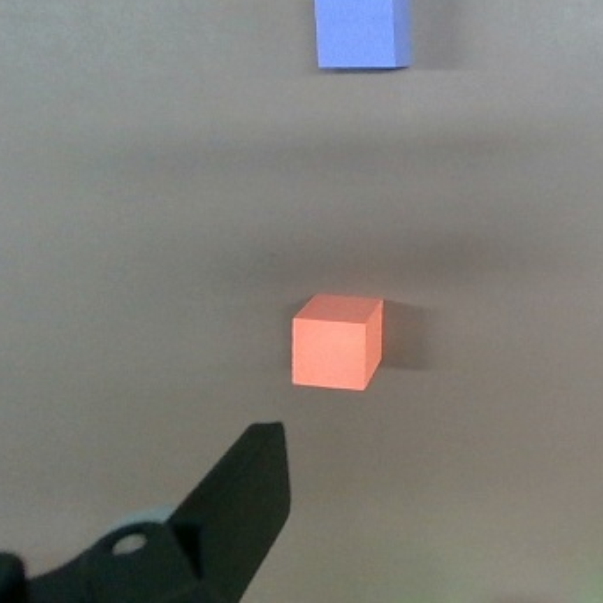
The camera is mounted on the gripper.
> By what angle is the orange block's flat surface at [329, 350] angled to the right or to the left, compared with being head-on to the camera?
left by 20°
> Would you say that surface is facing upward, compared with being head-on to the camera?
no
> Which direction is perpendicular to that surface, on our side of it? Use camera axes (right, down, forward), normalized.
(-0.35, 0.32, -0.88)
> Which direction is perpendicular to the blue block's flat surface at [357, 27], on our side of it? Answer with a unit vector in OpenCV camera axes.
(-0.35, 0.39, -0.85)
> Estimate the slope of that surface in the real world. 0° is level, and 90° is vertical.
2°
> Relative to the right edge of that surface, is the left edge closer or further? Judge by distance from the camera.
further
